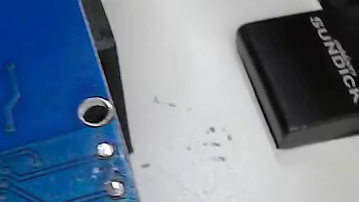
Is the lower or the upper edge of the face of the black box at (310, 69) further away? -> the upper edge
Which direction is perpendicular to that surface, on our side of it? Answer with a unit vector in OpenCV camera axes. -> x=-0.03, y=-0.55, z=-0.84
